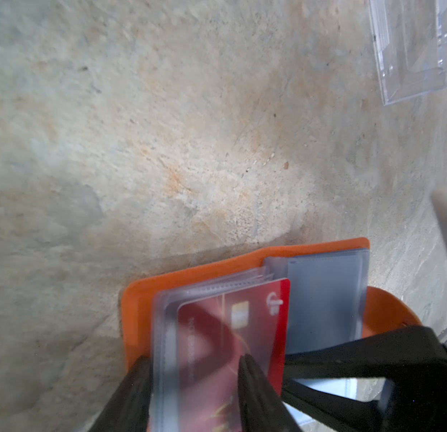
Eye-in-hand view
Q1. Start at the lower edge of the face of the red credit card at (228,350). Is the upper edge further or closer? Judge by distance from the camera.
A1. closer

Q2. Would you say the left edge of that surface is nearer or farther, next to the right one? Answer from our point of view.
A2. nearer

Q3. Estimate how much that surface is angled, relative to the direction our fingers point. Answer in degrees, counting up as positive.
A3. 18

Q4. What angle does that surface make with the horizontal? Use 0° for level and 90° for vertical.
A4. 8°

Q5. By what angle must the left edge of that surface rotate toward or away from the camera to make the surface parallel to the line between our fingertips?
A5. turn it 24° away from the camera

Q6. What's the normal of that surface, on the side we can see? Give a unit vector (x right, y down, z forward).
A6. (0.53, 0.09, -0.84)

